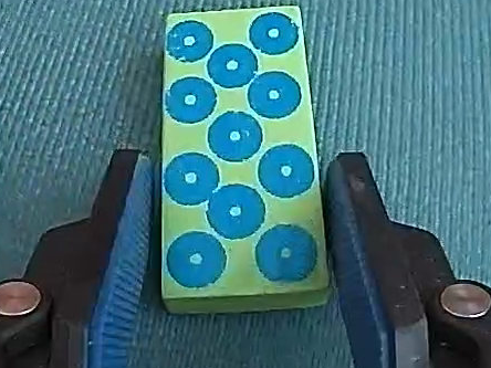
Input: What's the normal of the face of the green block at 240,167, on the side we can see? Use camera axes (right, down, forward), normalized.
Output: (-0.06, -0.34, -0.94)
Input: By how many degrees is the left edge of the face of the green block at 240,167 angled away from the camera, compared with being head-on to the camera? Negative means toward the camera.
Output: 4
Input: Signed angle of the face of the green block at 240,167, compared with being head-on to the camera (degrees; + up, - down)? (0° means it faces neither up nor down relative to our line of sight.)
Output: 21
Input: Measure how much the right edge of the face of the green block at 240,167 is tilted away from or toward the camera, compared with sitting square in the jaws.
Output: 5 deg toward
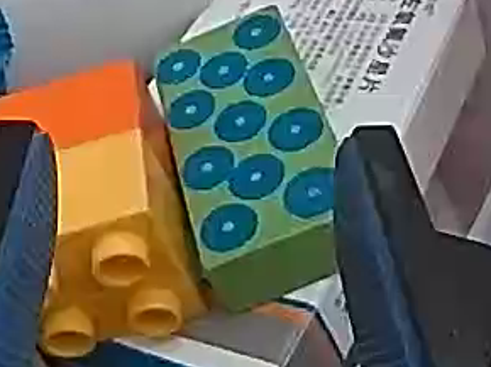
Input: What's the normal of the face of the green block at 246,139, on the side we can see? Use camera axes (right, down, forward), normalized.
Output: (-0.18, -0.54, -0.82)
